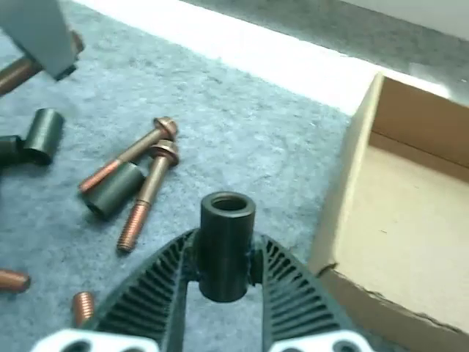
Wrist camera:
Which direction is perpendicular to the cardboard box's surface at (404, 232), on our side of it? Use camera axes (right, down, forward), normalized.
(0.11, -0.56, -0.82)

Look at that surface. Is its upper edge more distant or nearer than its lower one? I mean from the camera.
more distant

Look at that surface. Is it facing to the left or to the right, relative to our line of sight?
right

